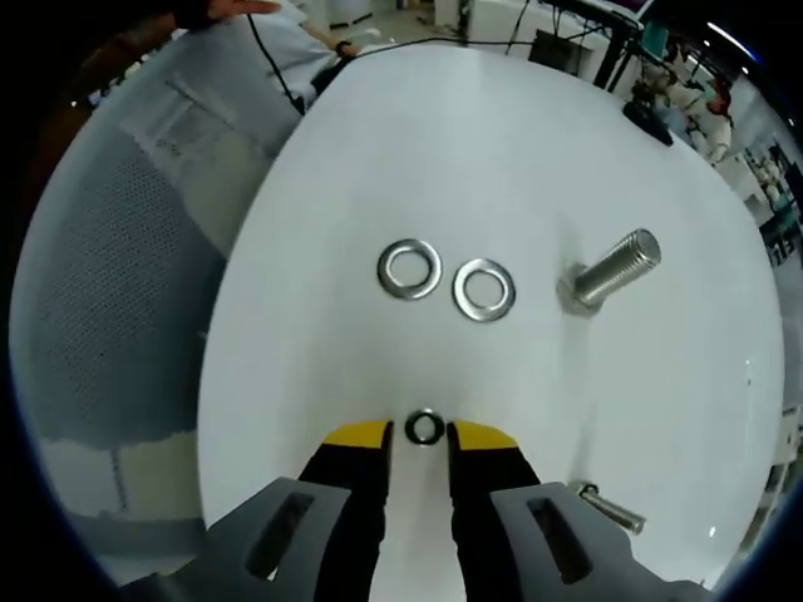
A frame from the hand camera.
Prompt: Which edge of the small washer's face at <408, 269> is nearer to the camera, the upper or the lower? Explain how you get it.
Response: Normal (right, down, forward): [-0.05, -0.30, -0.95]
Result: Lower.

